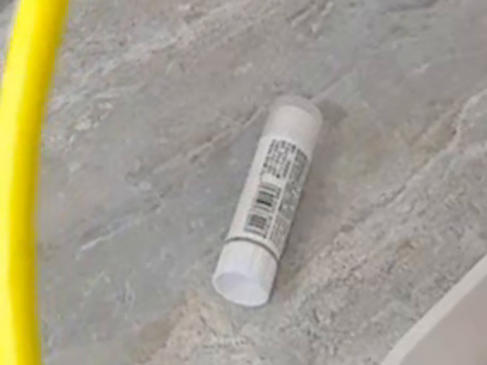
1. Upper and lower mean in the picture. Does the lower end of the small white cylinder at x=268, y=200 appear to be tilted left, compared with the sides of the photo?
Yes.
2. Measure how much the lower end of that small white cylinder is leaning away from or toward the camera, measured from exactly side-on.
Toward by 33 degrees.
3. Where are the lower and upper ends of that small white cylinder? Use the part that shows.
x=235, y=304 and x=301, y=98
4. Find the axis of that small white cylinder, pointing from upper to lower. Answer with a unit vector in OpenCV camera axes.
(-0.29, 0.79, -0.54)
